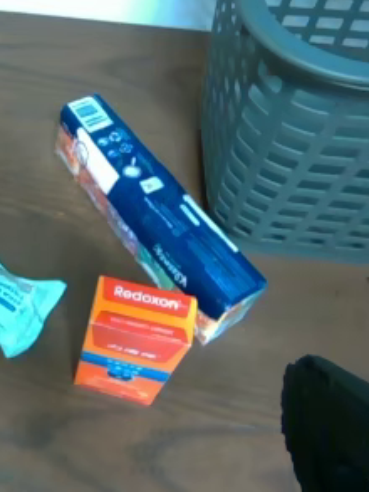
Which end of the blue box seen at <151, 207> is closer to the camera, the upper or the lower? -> lower
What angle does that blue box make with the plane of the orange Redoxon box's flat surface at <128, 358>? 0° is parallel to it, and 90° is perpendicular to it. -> 45°
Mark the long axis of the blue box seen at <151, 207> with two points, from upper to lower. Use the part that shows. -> <63, 107> and <245, 316>
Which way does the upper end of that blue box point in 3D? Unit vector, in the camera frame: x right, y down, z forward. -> x=-0.60, y=-0.72, z=0.33
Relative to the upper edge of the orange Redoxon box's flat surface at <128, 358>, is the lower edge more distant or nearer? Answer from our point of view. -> more distant
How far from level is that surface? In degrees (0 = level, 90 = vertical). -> 89°
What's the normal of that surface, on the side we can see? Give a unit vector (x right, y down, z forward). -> x=-0.13, y=0.82, z=-0.55
